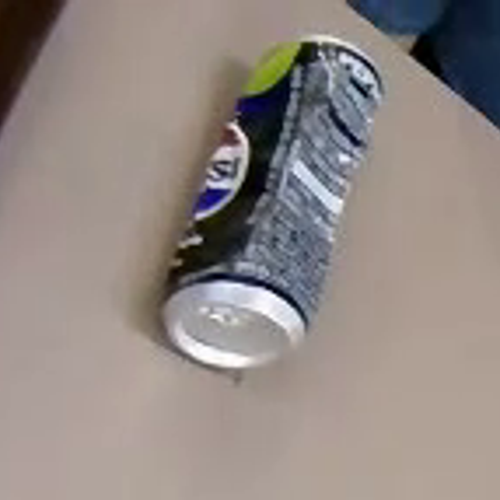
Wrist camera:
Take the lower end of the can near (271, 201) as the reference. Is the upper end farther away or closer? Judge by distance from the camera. farther away
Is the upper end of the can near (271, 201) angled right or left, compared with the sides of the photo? right
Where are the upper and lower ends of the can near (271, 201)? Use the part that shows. (329, 38) and (224, 368)
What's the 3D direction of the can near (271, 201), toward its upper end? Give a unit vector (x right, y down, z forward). (0.21, -0.86, 0.46)
